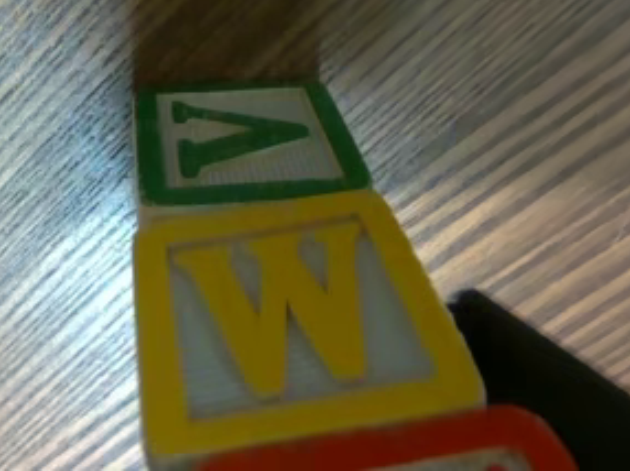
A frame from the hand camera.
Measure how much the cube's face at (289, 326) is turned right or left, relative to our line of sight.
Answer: 3° right.
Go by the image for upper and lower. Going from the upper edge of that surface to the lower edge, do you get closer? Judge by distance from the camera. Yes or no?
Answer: Yes.
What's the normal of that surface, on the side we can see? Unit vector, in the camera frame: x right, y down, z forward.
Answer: x=0.06, y=-0.73, z=-0.68
